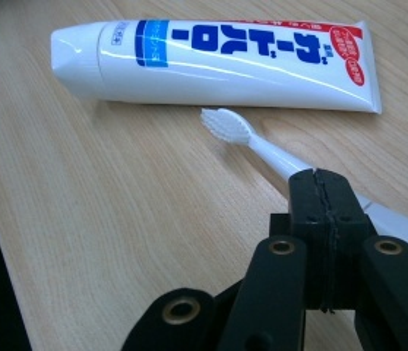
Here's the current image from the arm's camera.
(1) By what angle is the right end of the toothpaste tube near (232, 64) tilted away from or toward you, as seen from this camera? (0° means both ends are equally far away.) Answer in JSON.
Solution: {"direction": "toward", "degrees": 13}
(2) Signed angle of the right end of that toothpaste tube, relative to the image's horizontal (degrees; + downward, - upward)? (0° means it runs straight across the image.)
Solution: 1
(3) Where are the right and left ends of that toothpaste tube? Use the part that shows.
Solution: (386, 68) and (51, 60)
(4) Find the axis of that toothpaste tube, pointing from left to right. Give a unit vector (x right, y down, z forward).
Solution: (0.96, 0.03, -0.27)
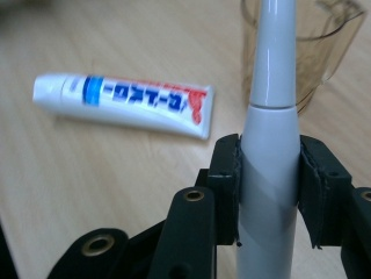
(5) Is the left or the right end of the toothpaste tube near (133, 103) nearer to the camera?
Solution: the right end
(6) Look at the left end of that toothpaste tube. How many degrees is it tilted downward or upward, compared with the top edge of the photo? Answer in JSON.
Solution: {"direction": "up", "degrees": 8}
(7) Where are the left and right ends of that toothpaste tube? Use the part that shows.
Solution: (33, 89) and (210, 114)
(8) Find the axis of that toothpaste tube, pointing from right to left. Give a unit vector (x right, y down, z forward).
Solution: (-0.99, -0.13, 0.10)
